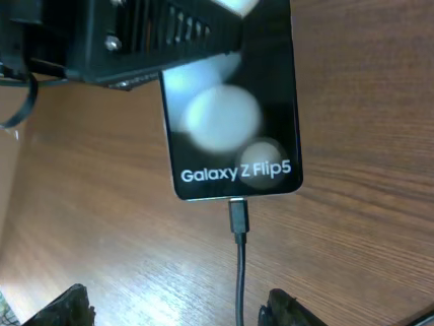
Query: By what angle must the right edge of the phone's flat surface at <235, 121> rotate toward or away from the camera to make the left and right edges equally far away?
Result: turn it away from the camera by 4 degrees
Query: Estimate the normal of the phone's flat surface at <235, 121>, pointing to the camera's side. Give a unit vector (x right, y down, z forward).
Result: (-0.12, 0.12, -0.99)
